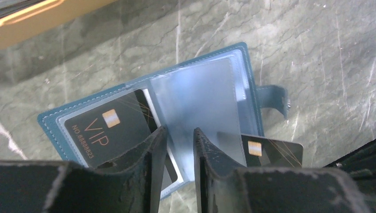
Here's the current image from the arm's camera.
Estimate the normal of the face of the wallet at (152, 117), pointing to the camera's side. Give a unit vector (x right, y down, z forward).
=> [0.22, 0.21, -0.95]
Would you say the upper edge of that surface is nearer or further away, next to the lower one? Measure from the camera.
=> nearer
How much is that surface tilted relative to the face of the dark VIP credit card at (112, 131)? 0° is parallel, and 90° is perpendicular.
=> 1°
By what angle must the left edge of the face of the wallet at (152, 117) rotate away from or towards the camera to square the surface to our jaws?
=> turn it away from the camera by 13°
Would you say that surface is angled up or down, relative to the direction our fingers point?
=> up
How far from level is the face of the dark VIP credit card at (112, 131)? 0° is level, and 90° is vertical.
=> 5°
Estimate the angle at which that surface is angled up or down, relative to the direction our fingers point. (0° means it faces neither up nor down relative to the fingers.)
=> up by 39°
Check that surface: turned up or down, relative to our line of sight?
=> down
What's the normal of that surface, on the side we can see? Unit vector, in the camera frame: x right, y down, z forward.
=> [0.21, 0.20, -0.96]
